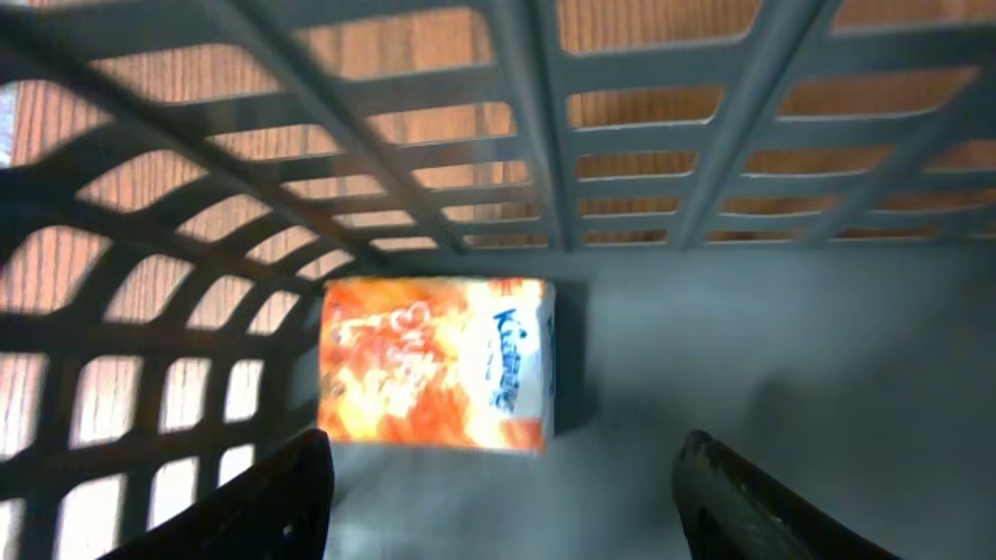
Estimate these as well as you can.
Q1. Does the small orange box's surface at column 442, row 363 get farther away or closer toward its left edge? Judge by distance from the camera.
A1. Farther away

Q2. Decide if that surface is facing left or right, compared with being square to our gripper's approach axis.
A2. Left

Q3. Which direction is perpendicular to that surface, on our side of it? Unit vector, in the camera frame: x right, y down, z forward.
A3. [-0.19, -0.14, -0.97]

